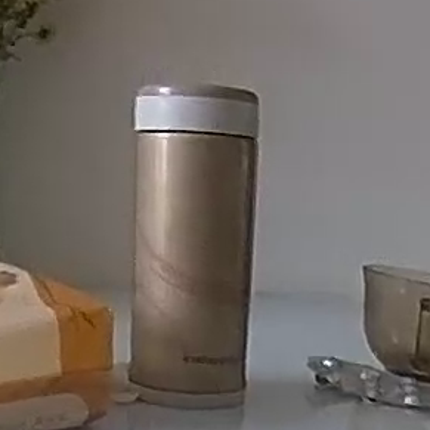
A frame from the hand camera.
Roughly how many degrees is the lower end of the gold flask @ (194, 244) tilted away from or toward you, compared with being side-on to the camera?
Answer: away by 3°
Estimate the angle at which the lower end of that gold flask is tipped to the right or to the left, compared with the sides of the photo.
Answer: left by 3°
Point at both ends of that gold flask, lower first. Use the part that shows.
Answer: (184, 406) and (202, 85)
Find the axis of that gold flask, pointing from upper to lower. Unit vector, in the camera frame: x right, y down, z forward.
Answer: (-0.08, 1.00, 0.02)
